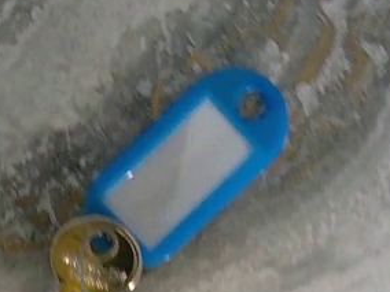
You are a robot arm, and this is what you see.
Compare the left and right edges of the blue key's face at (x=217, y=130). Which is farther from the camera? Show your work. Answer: Normal (right, down, forward): x=0.17, y=-0.02, z=-0.98
Result: right
